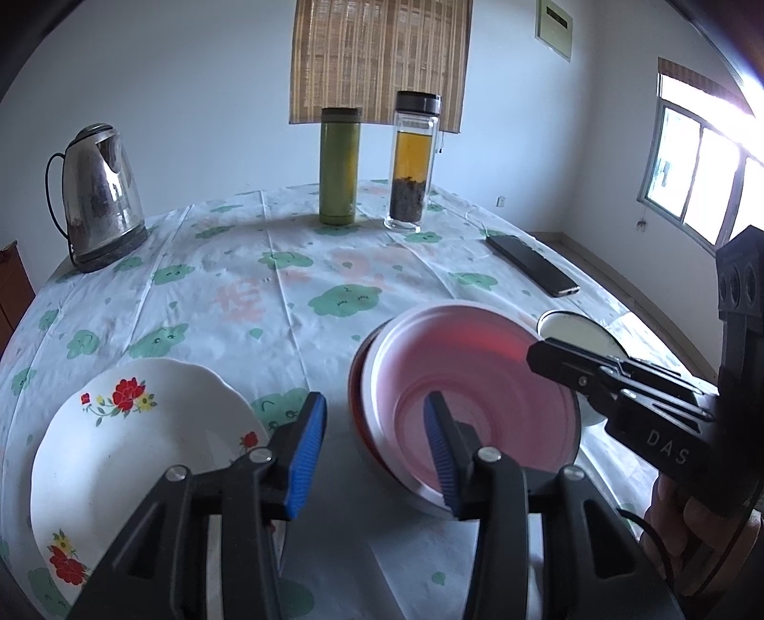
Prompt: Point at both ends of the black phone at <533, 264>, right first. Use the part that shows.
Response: <574, 297> and <490, 232>

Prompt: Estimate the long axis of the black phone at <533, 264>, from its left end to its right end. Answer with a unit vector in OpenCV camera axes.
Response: (0.41, 0.60, -0.68)

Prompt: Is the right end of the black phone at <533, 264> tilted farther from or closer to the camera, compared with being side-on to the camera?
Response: Closer

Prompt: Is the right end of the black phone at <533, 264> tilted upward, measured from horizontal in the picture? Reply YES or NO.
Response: NO

